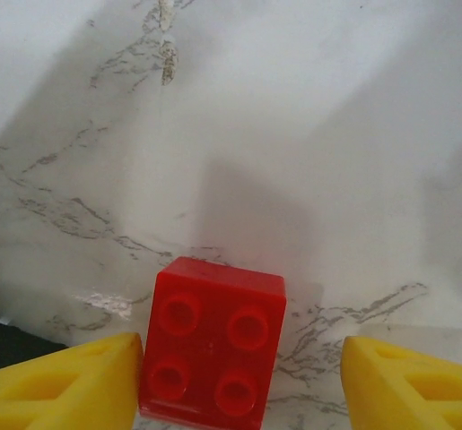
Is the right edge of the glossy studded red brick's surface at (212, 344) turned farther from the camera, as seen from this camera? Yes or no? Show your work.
Normal (right, down, forward): [-0.11, 0.12, -0.99]
Result: No.
